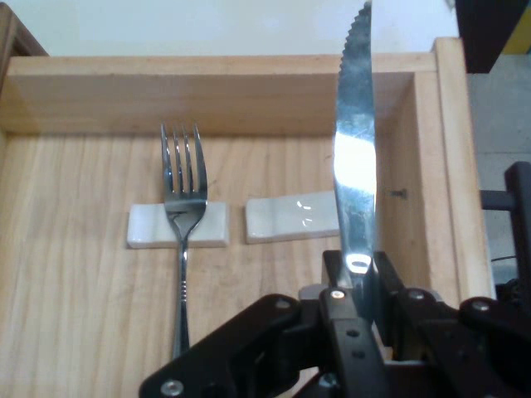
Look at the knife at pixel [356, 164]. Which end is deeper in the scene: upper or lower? The upper end
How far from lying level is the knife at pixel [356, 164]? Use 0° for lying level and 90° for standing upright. 10 degrees
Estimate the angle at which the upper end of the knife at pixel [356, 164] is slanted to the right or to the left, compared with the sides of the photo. 0 degrees
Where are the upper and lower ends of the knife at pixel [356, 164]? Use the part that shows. [355, 3] and [357, 318]
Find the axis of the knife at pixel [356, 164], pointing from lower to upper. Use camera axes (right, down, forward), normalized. (0.03, -0.98, 0.18)
